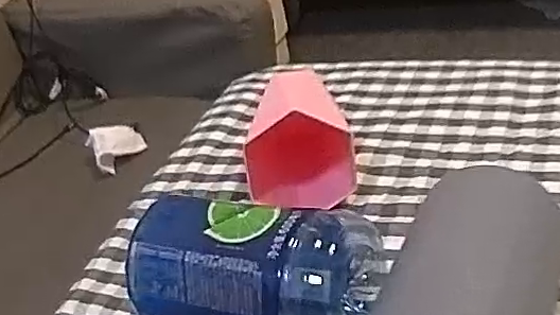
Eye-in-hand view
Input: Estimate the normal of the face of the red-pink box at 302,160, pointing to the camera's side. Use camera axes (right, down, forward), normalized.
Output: x=0.03, y=0.40, z=-0.92
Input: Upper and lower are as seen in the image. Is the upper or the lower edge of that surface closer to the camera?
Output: Upper
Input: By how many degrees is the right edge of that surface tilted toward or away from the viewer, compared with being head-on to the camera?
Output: 4 degrees away
